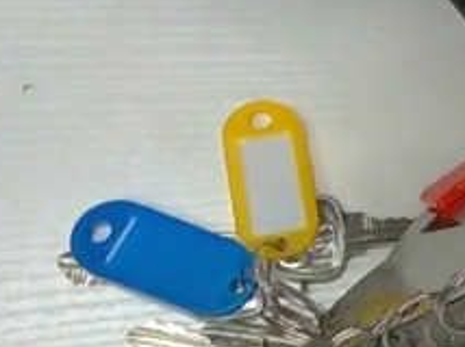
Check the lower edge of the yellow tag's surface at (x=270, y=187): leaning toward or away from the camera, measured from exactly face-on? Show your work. Normal (right, down, forward): x=-0.15, y=-0.41, z=-0.90
Result: toward
